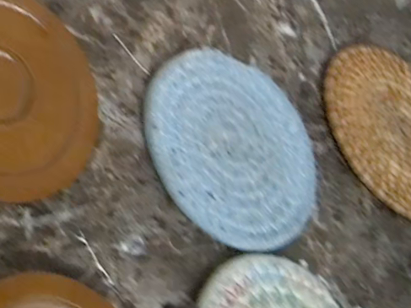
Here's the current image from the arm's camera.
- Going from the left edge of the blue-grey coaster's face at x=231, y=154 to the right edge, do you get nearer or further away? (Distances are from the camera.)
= Further away.
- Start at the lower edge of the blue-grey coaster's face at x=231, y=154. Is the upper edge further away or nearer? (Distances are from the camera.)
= Further away.
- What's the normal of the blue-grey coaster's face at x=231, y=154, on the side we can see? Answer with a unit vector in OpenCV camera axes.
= (0.67, -0.27, -0.69)
